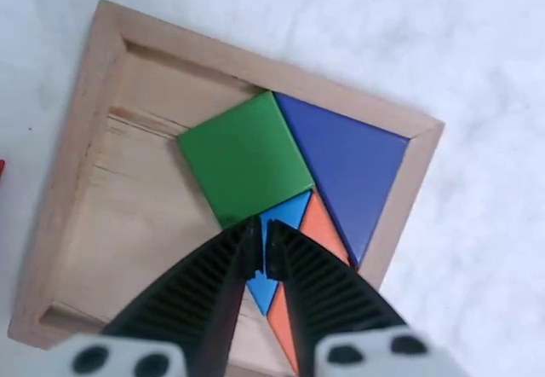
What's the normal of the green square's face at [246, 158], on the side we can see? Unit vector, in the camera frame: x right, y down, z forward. (-0.03, 0.13, -0.99)
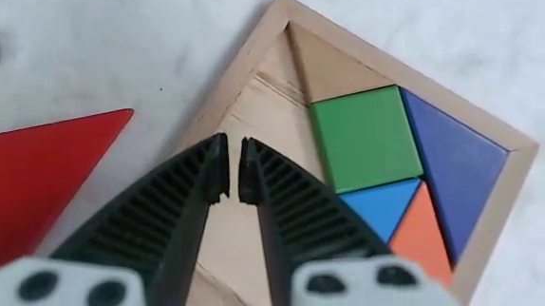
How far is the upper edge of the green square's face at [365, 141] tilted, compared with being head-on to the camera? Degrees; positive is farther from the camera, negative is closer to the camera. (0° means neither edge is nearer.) 6
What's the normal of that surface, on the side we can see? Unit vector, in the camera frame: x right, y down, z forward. (0.06, -0.07, -1.00)
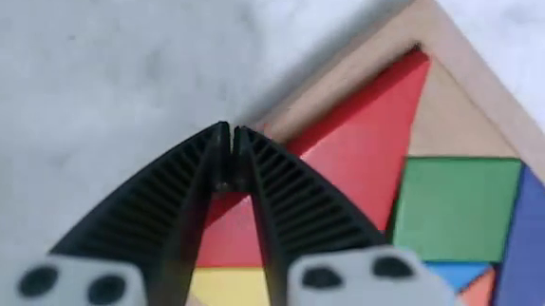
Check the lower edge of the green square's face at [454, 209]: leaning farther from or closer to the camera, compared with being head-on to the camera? farther
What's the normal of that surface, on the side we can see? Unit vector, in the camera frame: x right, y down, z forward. (0.06, 0.39, -0.92)
